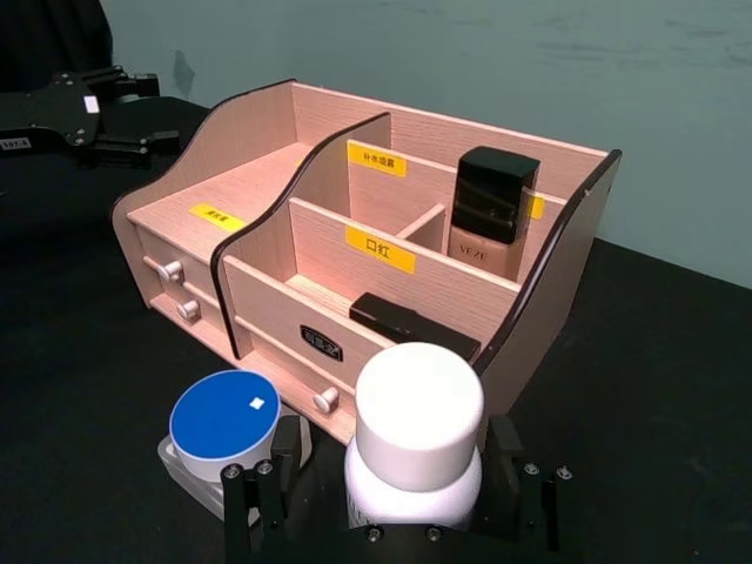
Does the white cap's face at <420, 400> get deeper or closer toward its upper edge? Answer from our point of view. deeper
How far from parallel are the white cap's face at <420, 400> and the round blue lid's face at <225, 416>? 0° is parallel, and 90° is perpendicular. 7°
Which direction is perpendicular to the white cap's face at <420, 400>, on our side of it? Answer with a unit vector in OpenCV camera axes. [-0.03, -0.70, -0.71]
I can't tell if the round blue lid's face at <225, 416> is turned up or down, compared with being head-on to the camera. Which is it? up
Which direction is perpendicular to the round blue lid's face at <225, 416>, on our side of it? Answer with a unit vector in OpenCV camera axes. [-0.04, -0.79, -0.62]
